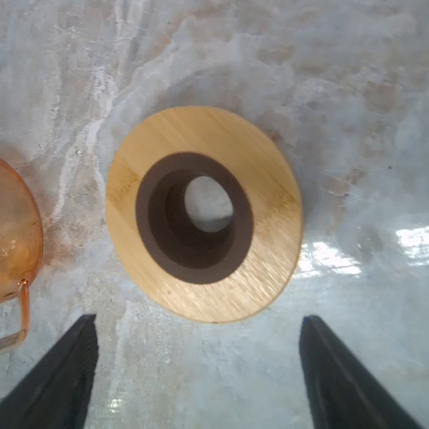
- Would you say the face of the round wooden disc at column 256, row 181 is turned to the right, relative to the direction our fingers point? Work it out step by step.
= Normal (right, down, forward): [-0.34, 0.30, -0.89]
Fingers: [-0.05, -0.59, 0.81]
Result: no
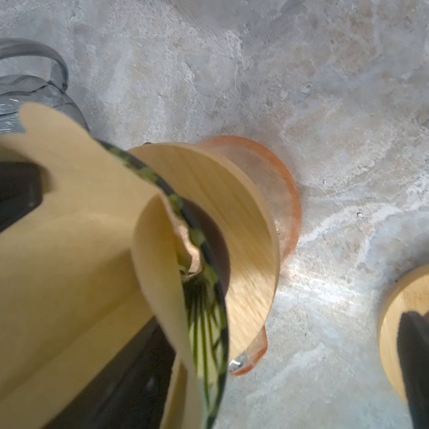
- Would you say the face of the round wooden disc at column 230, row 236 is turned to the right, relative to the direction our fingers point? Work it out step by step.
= Normal (right, down, forward): [-0.37, 0.25, -0.89]
Fingers: [0.18, -0.61, 0.78]
Result: no
